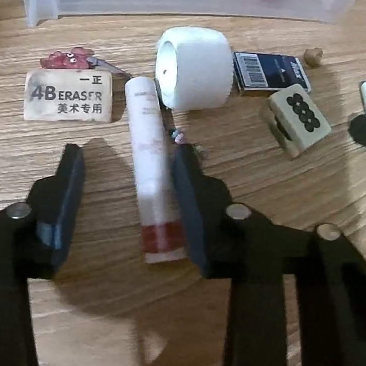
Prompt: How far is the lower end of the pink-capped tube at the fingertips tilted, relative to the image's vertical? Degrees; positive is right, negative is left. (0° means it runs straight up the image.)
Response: 8

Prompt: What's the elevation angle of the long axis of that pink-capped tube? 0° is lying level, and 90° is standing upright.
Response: 1°

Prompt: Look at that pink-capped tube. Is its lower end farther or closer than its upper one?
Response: closer

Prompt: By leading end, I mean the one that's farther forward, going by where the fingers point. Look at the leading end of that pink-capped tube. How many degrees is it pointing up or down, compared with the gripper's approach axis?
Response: 38° up

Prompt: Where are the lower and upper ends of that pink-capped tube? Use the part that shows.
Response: (165,262) and (139,76)

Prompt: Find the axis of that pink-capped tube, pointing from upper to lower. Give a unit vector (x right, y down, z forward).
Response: (0.18, 0.95, -0.26)

